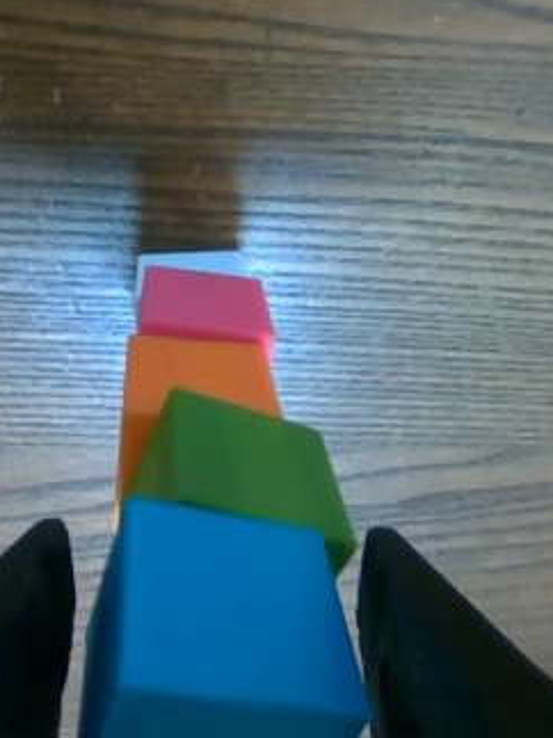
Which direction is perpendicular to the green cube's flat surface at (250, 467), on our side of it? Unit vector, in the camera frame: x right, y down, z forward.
x=0.33, y=-0.81, z=-0.48
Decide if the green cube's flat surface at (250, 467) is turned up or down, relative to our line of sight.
up
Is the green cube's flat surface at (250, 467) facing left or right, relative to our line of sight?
right
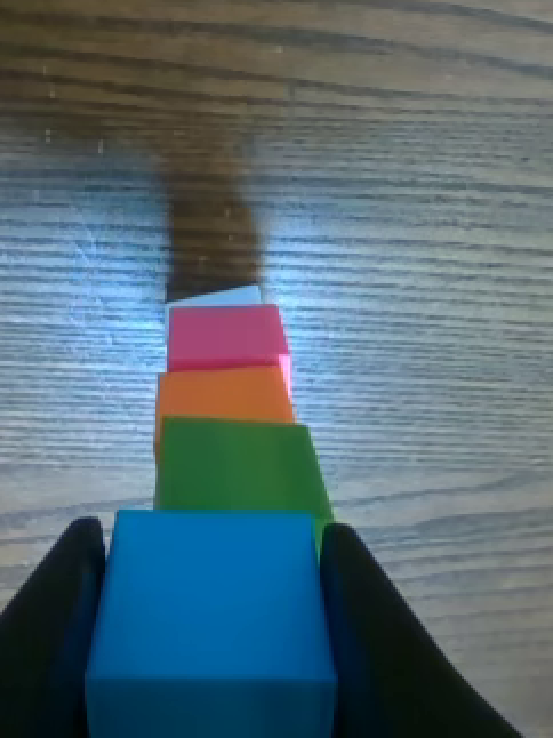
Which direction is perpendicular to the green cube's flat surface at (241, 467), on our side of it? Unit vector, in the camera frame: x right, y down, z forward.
x=0.00, y=-0.85, z=-0.53
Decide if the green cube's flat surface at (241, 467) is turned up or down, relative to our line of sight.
up
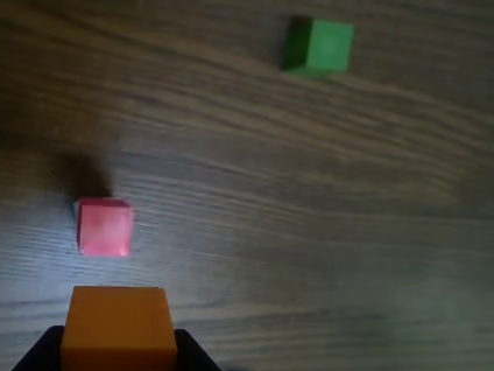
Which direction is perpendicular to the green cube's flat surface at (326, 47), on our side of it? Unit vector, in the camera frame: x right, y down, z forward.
x=0.47, y=0.13, z=-0.88
